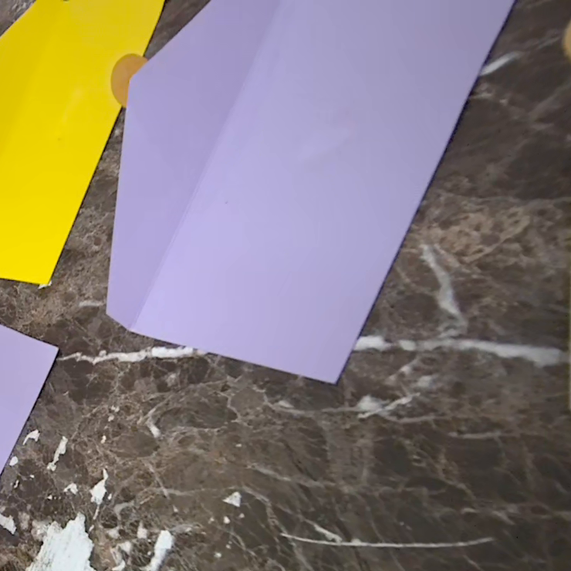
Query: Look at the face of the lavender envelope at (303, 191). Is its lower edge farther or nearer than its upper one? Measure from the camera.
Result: nearer
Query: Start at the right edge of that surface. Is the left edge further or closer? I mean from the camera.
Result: further
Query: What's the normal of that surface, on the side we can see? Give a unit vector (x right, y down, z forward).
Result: x=-0.25, y=-0.50, z=-0.83
